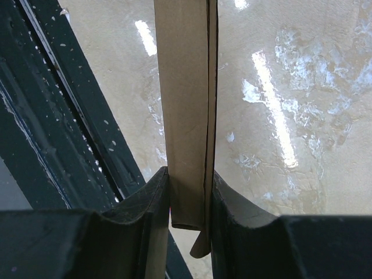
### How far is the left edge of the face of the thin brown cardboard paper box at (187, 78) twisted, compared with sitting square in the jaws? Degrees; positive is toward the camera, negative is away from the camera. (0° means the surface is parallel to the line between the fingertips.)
-9

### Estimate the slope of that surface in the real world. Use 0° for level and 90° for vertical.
5°

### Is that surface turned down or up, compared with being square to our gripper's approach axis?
up

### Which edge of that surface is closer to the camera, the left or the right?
right

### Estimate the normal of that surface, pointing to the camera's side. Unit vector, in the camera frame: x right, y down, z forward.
[-0.17, 0.33, -0.93]

